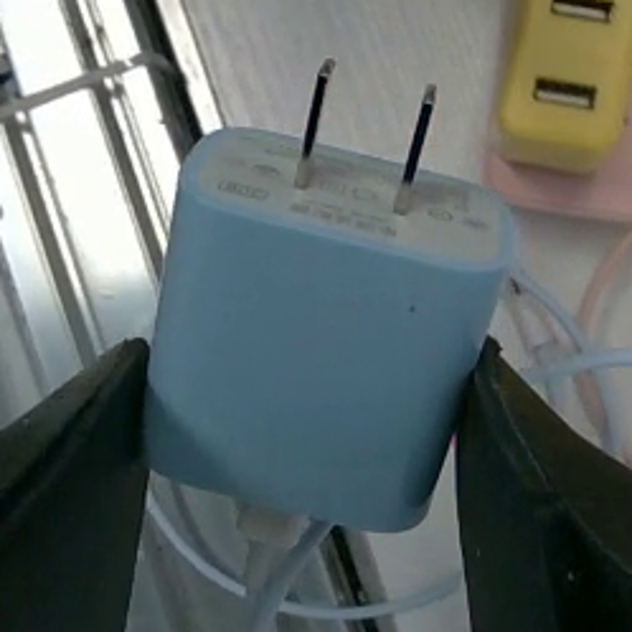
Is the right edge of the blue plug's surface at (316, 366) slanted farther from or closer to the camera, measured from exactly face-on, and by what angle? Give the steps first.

Normal (right, down, forward): (-0.11, 0.41, -0.90)
Result: 7 deg closer.

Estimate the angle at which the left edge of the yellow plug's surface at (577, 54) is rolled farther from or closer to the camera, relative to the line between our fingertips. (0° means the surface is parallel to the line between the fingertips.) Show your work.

Normal (right, down, forward): (-0.16, 0.05, -0.99)
Line between the fingertips: (1.00, 0.00, -0.03)
Result: 7 deg farther.

